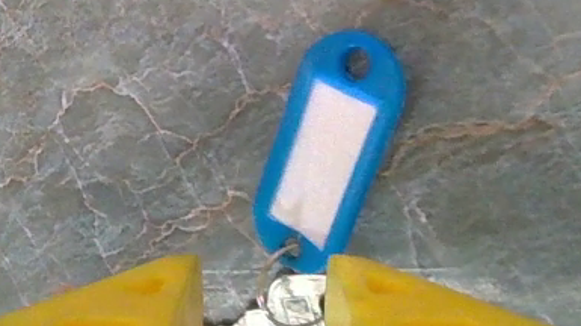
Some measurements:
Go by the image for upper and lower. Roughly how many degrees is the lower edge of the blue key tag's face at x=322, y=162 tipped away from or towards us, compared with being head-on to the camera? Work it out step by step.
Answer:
Normal (right, down, forward): (-0.30, 0.33, -0.89)
Result: 20° away
